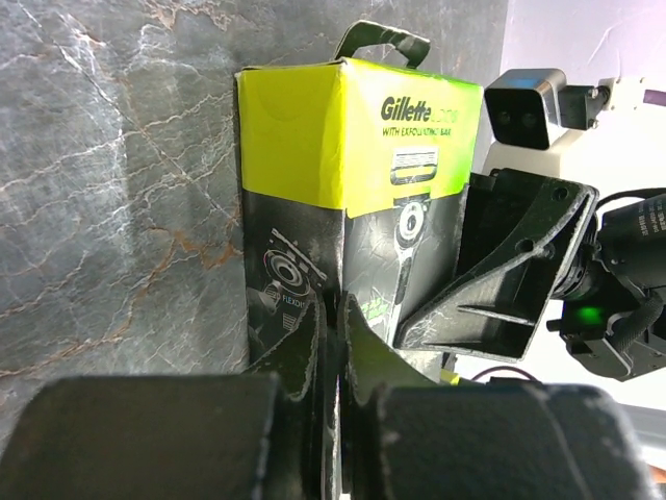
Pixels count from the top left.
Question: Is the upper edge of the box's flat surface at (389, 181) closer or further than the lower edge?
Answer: Closer

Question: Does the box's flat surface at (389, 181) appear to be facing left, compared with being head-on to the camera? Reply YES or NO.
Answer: NO

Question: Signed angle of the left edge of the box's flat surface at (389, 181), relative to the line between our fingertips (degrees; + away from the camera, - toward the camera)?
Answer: -47

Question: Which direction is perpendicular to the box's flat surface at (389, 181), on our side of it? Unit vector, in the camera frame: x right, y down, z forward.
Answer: [0.72, 0.27, -0.64]

